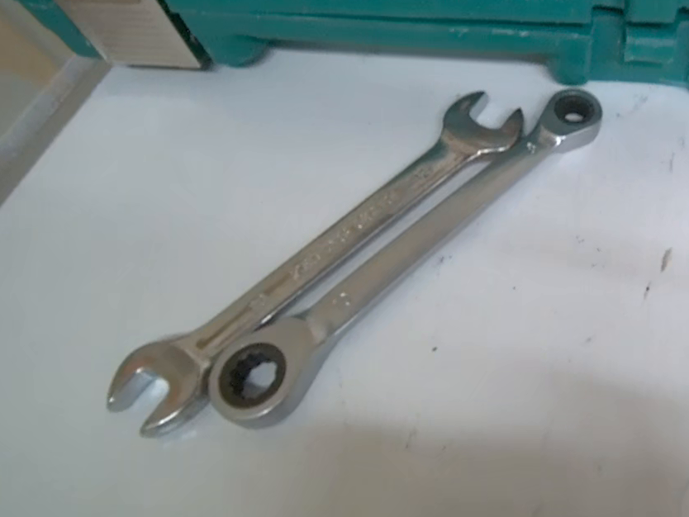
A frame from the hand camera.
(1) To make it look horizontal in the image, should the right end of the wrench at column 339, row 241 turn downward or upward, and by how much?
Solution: turn it downward by 39 degrees
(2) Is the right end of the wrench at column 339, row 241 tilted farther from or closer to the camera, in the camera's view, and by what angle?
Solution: farther from the camera by 6 degrees
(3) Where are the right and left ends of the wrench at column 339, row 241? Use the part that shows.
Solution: column 514, row 102 and column 118, row 417
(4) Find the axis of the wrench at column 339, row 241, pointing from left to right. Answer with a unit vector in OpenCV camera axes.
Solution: (0.77, -0.63, 0.08)
